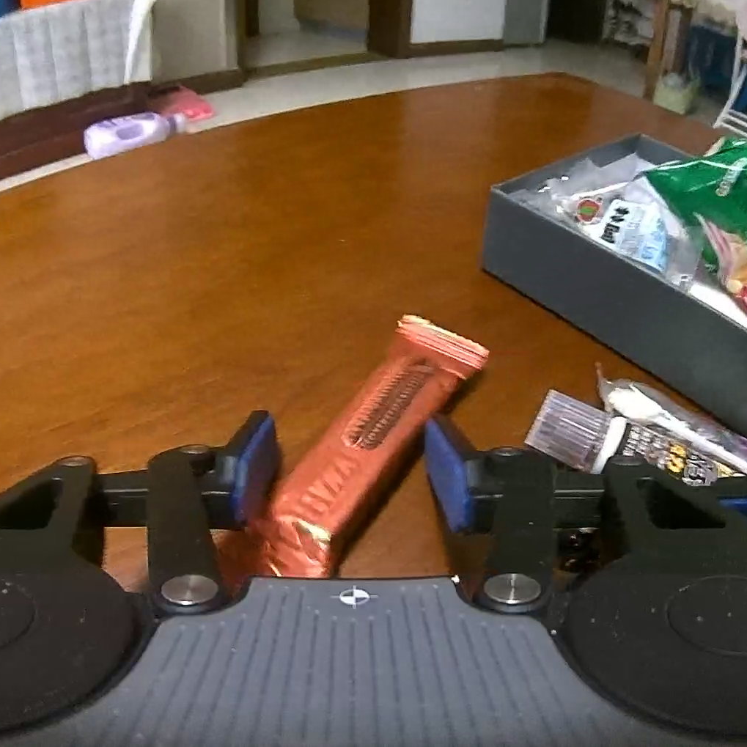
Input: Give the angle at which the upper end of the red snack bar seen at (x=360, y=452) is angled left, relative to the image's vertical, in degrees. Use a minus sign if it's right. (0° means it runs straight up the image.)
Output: -35
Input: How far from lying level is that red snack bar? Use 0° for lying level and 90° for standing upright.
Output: 1 degree
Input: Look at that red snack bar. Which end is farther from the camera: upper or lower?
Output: The upper end
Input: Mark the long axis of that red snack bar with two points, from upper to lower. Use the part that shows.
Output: (x=448, y=322) and (x=268, y=578)
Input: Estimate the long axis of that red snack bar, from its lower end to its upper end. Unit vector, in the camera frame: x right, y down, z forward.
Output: x=0.47, y=-0.62, z=0.63
